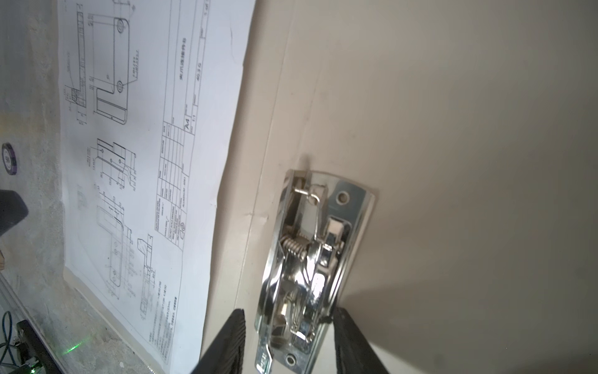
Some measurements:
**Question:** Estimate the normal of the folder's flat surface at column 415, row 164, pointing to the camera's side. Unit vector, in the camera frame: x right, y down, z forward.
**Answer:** x=-0.39, y=0.13, z=-0.91

